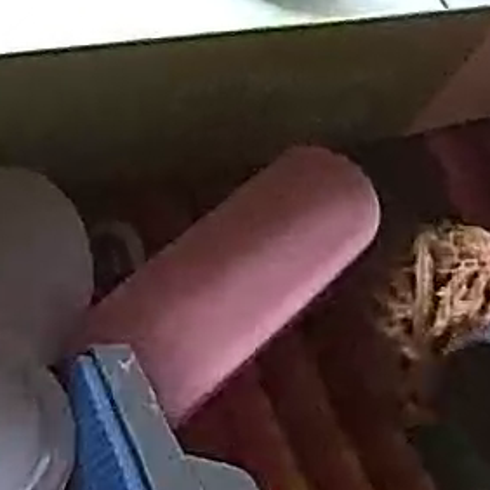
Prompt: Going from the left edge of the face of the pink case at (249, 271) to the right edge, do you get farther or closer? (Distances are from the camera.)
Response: Farther

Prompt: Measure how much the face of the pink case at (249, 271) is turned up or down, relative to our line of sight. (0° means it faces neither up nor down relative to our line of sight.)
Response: 30° up

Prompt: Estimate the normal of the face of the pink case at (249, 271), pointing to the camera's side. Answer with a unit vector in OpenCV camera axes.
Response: (0.39, -0.47, -0.79)

